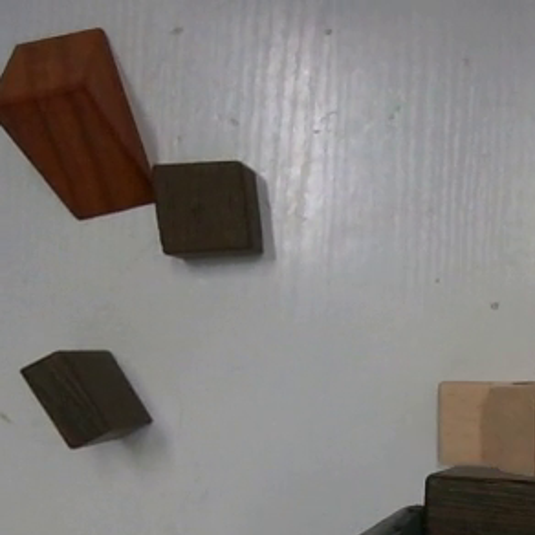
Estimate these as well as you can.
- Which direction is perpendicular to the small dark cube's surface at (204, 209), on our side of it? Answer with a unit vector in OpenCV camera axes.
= (-0.28, -0.09, -0.96)
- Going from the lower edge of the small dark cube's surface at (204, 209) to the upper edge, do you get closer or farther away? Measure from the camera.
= Farther away
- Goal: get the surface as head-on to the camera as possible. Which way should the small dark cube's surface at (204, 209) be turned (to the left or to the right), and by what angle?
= Turn it 20 degrees right
